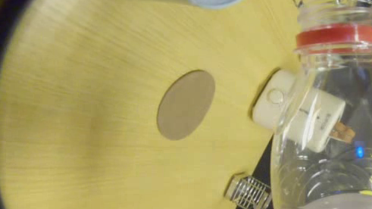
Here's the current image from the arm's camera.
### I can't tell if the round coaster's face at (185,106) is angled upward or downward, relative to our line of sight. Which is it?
Down.

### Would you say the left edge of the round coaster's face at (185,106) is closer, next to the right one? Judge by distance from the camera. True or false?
True.

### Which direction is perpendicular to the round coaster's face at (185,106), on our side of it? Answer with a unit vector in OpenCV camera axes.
x=0.67, y=0.35, z=-0.65

